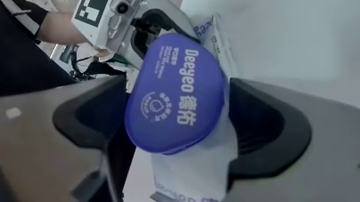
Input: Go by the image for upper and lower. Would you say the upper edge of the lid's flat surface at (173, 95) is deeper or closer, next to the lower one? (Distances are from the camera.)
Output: Deeper.
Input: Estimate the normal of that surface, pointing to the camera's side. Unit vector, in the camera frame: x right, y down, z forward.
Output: x=0.01, y=-0.20, z=-0.98
